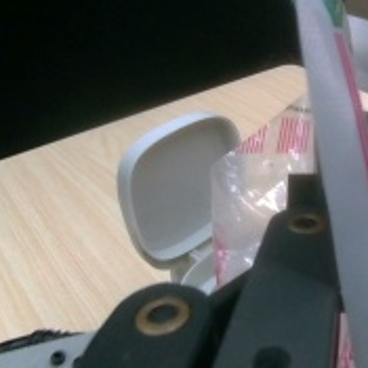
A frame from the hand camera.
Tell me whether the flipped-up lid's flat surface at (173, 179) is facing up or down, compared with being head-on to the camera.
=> Down
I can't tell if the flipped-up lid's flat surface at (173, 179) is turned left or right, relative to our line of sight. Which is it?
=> Right
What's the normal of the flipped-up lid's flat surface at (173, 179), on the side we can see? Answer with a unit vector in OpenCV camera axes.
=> x=0.64, y=0.43, z=-0.64
